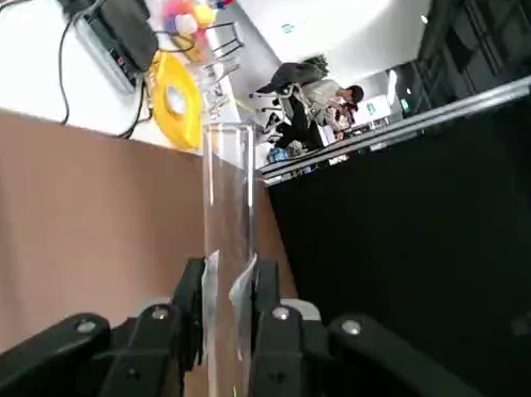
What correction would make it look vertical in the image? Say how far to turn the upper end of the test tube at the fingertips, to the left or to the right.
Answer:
turn it 1° to the left
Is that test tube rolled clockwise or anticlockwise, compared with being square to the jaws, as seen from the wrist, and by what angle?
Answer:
1° clockwise
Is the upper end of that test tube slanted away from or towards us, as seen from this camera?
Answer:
towards us
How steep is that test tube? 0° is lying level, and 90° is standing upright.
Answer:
21°
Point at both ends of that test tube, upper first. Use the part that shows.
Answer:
x=230, y=124 and x=227, y=396
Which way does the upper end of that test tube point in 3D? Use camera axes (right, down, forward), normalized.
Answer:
[0.02, -0.99, -0.17]
